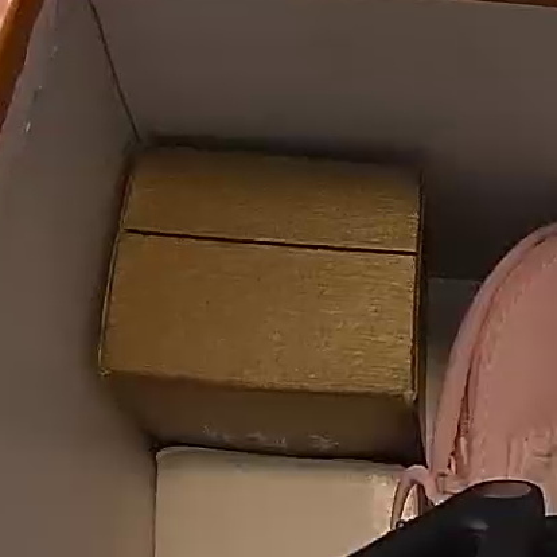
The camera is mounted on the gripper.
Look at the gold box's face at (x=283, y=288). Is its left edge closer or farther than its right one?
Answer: farther
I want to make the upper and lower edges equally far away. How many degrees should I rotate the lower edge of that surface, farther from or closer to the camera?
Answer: turn it farther from the camera by 20 degrees
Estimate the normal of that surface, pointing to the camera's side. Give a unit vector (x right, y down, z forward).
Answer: [-0.14, -0.35, -0.93]
